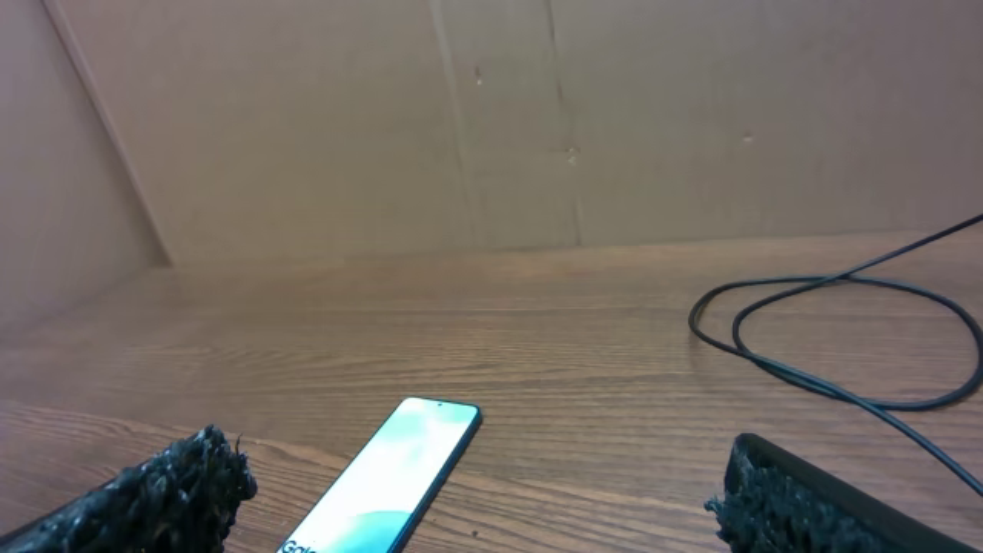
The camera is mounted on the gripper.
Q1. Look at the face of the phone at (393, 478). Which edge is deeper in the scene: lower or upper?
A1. Upper.

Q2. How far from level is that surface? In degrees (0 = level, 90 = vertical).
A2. 1 degree.

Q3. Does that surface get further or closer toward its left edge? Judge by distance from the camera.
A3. Further.

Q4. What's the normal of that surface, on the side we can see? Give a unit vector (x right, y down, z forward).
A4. [-0.23, -0.88, -0.41]

